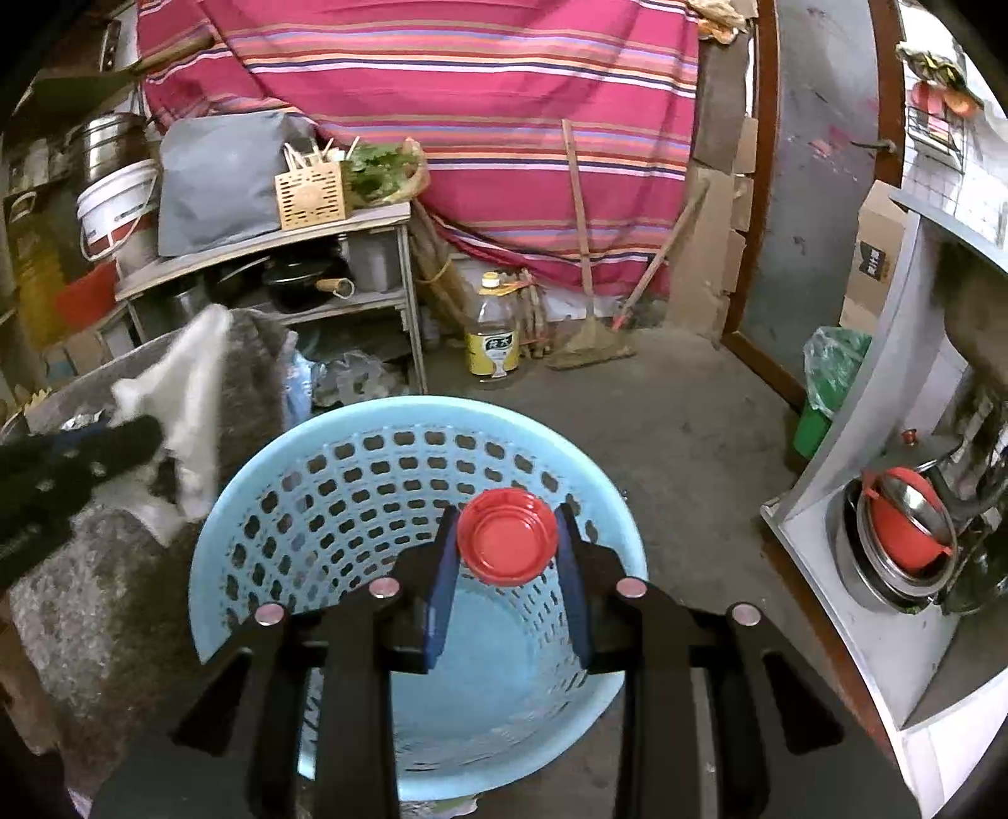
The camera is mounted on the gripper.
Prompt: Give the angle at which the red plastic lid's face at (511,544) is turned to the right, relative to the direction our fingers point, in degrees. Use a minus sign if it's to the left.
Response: -2

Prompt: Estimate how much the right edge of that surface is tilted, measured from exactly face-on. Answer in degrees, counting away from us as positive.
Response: 0

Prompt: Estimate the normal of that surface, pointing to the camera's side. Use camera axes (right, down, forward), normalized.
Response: x=-0.02, y=-0.36, z=-0.93

